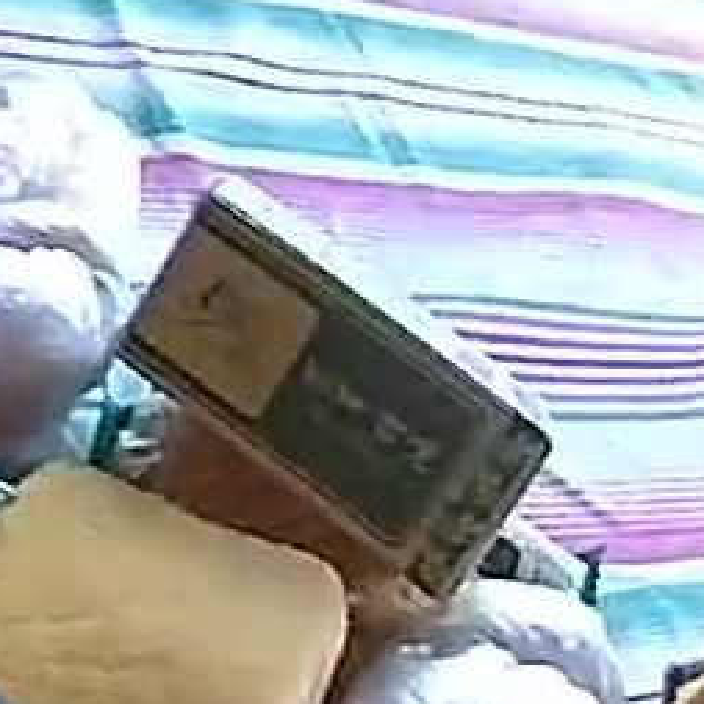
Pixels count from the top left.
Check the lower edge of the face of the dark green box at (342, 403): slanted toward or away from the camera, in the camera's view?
Away.
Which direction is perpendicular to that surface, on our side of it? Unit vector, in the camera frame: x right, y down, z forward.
(-0.03, 0.14, -0.99)
